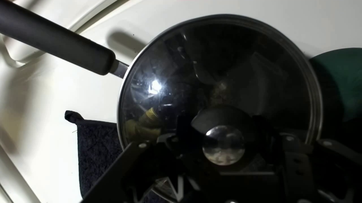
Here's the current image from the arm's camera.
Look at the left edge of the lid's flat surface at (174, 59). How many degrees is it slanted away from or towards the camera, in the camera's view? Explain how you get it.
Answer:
Normal (right, down, forward): [-0.04, 0.04, -1.00]
Result: 4 degrees away
